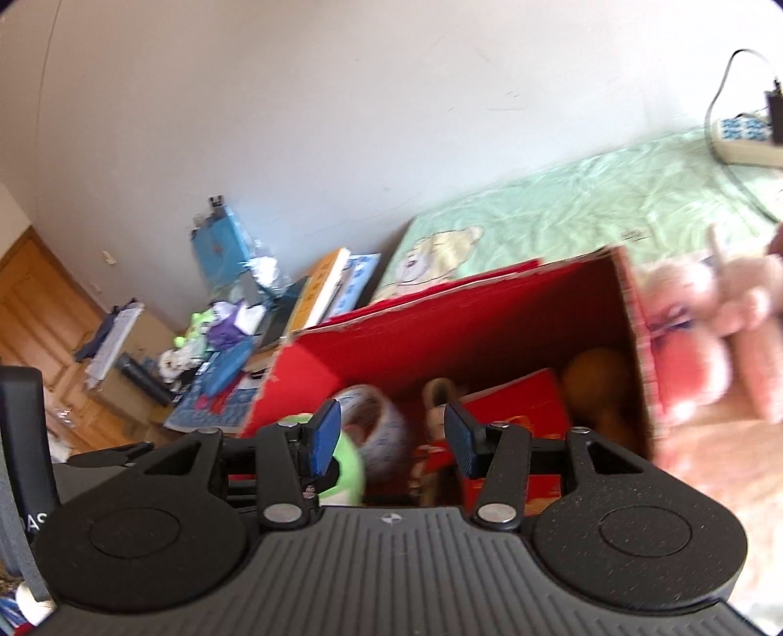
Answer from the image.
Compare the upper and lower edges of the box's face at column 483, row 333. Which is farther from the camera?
the lower edge
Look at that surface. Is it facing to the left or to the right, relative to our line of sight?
to the left
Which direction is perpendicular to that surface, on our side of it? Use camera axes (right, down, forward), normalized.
x=-0.32, y=0.67, z=-0.67
